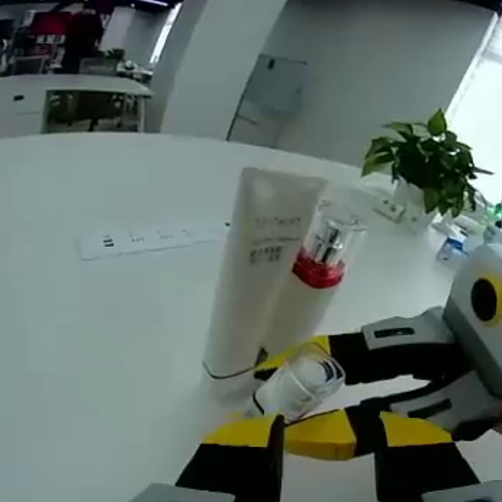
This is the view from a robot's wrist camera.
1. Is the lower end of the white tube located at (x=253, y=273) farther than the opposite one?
Yes
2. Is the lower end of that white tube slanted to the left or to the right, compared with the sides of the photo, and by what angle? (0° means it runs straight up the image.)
16 degrees left
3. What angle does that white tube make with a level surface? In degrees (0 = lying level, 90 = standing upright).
83 degrees
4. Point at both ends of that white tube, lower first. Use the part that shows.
(x=225, y=380) and (x=286, y=167)
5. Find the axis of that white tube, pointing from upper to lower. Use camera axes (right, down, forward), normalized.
[-0.25, 0.89, 0.38]
